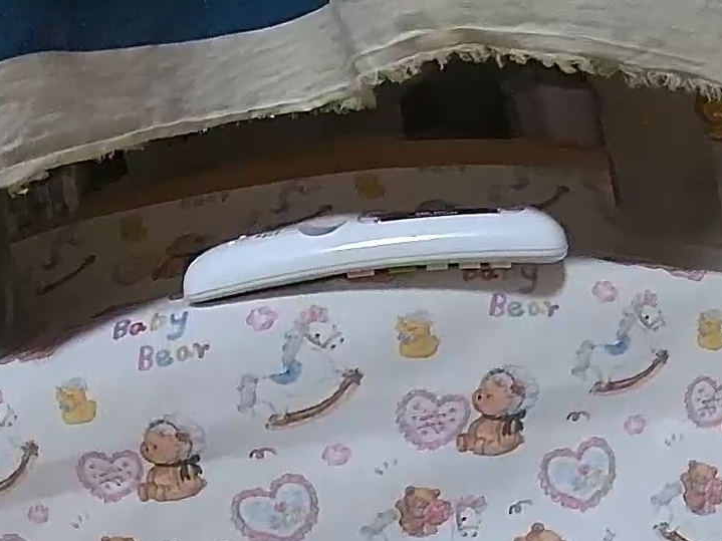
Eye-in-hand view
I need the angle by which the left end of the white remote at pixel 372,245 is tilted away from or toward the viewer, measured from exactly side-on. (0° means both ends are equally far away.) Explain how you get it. Ends: left 180,279; right 566,239
Axis, right to left (right, down, forward): x=-0.99, y=0.12, z=0.09
Result: away by 4 degrees
